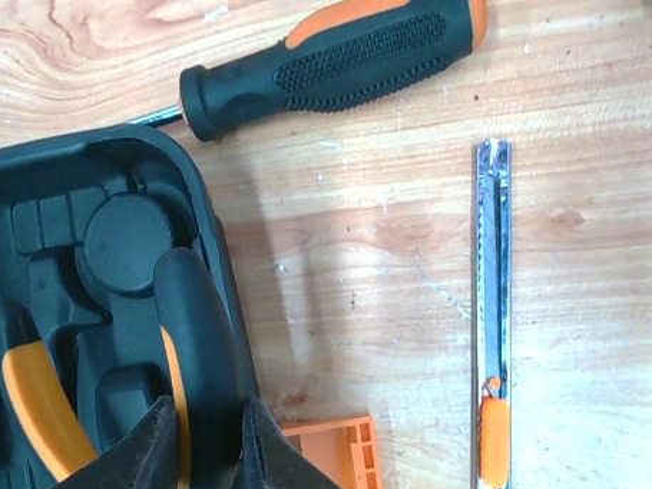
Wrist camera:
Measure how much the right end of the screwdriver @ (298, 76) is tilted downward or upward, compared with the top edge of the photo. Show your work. Ends: right (487, 28); left (130, 119)
Result: up by 14 degrees
